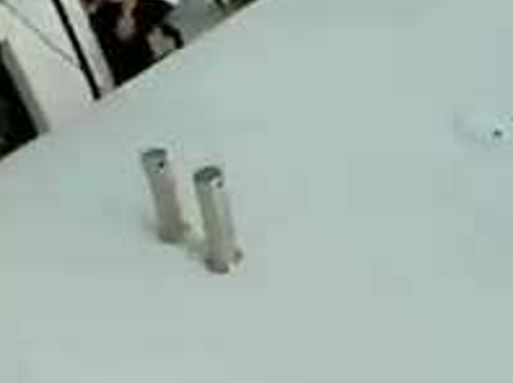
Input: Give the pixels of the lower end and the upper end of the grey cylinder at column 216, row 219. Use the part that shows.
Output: column 225, row 272 and column 205, row 167
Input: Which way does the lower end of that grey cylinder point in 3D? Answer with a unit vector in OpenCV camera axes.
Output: [0.14, 0.85, 0.50]
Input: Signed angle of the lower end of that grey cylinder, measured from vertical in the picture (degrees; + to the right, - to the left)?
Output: 11
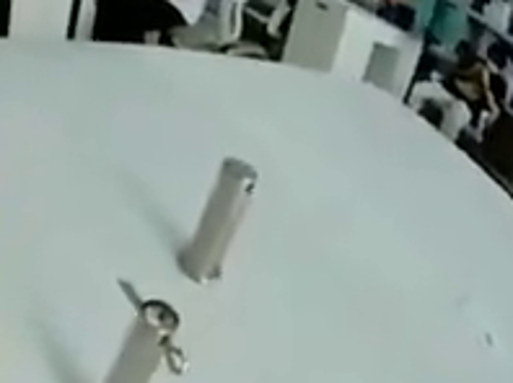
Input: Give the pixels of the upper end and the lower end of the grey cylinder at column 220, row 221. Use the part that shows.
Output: column 244, row 162 and column 193, row 279
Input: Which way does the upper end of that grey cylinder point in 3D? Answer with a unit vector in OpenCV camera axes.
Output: [0.40, -0.83, -0.39]
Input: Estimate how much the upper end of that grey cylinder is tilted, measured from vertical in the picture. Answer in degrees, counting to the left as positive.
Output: -23
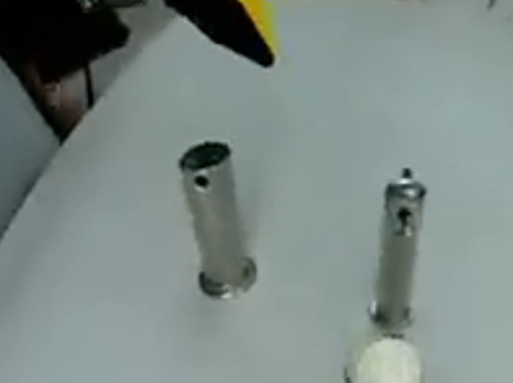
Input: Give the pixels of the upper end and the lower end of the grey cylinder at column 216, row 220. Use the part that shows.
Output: column 203, row 143 and column 232, row 296
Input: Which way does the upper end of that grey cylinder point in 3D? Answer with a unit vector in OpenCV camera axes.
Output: [-0.12, -0.80, -0.58]
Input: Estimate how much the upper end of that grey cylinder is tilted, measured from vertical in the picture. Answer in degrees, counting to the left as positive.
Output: 11
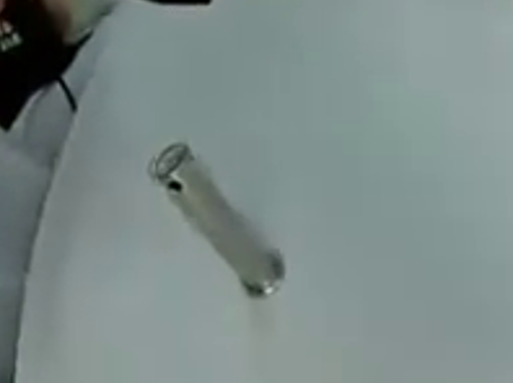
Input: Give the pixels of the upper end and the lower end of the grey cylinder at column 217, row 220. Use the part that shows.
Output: column 163, row 149 and column 276, row 287
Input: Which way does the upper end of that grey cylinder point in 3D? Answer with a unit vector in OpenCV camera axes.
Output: [-0.48, -0.63, -0.60]
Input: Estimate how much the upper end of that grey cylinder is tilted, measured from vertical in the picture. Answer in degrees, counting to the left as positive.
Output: 39
